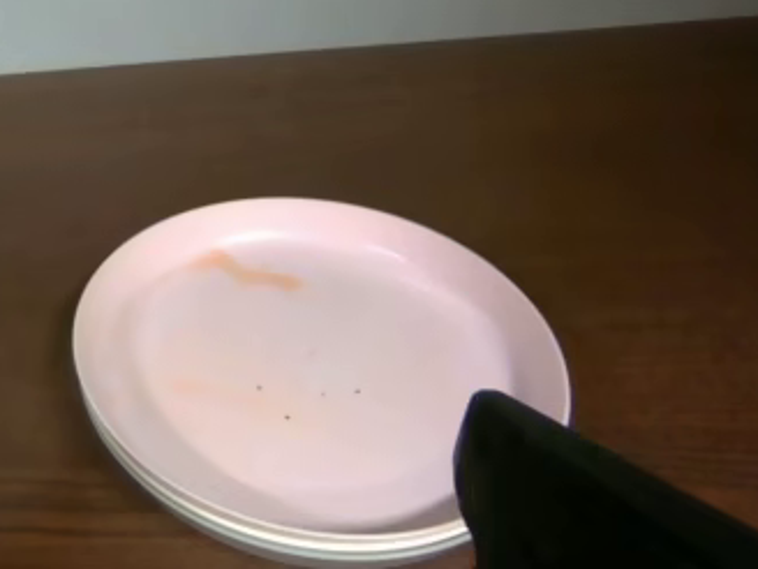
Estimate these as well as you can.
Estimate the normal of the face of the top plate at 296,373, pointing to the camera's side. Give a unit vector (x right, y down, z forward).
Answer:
x=0.14, y=-0.76, z=-0.64
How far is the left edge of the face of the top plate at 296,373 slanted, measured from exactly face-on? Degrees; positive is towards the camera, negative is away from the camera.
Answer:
7
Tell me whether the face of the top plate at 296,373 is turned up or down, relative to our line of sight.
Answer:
up
